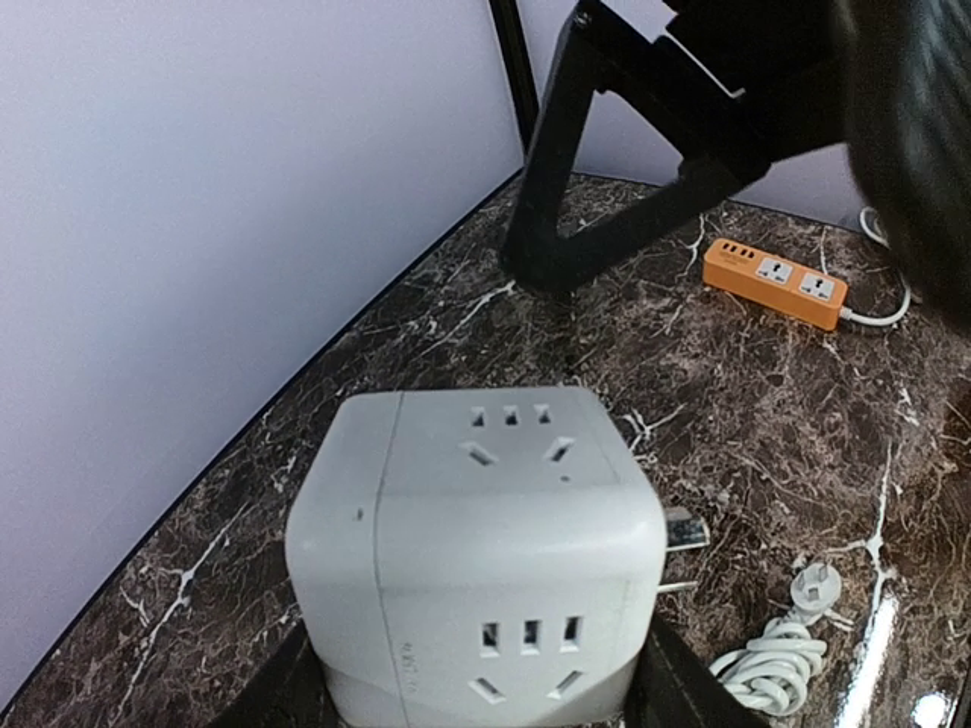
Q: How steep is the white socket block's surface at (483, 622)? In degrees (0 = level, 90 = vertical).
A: 60°.
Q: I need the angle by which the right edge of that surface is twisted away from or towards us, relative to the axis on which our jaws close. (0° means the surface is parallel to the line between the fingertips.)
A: Away by 2°.
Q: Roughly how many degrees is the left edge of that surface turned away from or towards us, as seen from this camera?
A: Towards by 3°.
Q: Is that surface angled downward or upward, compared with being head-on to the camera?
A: Down.
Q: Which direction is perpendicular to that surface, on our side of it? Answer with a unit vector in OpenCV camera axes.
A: [0.05, 0.26, -0.96]
